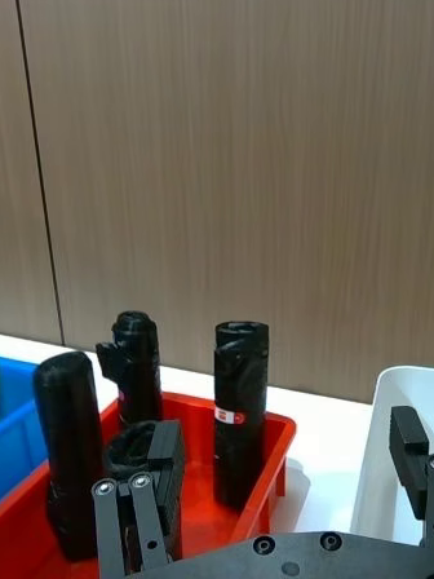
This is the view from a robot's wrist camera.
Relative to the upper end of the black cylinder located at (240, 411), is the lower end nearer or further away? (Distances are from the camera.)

further away

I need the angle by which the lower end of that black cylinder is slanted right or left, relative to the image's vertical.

2 degrees left

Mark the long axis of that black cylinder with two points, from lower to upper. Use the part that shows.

(238, 508) and (243, 322)

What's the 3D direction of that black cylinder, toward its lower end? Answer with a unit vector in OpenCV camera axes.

x=-0.02, y=0.97, z=0.23

